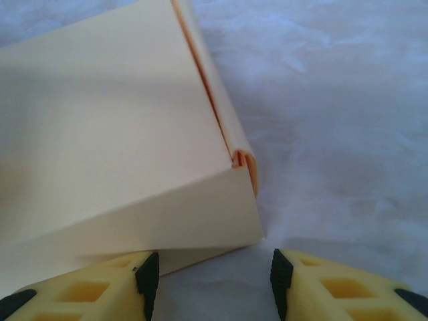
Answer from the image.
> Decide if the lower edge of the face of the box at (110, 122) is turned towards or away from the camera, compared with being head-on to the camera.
Towards the camera.
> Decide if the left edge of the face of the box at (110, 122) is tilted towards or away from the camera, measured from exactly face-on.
Away from the camera.
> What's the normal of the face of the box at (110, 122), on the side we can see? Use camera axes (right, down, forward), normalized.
[-0.17, -0.49, -0.86]
